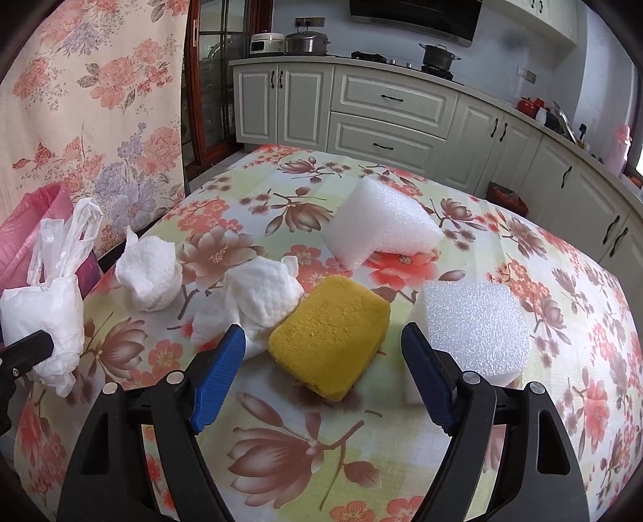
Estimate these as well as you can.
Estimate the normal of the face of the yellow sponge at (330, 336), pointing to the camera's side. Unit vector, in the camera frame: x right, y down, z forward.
(0.05, -0.64, -0.76)
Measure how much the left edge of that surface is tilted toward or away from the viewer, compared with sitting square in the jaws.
Toward by 3 degrees
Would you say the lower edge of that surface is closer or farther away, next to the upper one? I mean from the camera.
Closer
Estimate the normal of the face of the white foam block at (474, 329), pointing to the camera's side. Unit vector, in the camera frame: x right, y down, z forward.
(0.02, -0.69, -0.72)
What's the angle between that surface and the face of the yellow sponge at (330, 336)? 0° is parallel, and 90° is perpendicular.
4 degrees
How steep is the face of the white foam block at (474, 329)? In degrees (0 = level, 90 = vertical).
2 degrees
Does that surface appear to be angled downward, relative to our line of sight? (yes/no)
No
